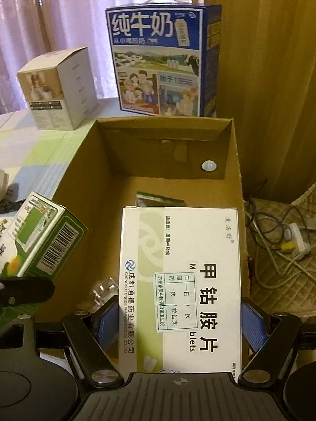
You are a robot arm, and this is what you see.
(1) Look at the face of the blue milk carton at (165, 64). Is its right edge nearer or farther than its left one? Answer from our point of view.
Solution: Nearer
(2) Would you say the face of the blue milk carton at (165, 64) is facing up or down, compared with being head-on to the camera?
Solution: Down
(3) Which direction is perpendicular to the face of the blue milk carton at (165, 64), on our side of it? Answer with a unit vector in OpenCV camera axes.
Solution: [-0.47, 0.72, -0.51]
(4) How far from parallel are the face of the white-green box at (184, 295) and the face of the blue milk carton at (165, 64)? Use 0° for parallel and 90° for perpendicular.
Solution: 76 deg
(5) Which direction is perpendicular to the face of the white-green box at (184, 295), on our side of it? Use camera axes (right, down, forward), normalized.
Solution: [-0.03, -0.35, -0.94]
